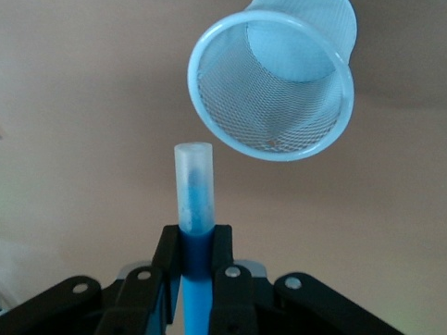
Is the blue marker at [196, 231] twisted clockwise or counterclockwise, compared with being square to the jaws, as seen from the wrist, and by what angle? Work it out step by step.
Ends: upper [193, 142]; lower [198, 334]
Axis, lower to upper (right, down, forward): (-0.02, -0.97, -0.25)
Fingers: (-0.02, -0.26, 0.97)
Result: 0 degrees
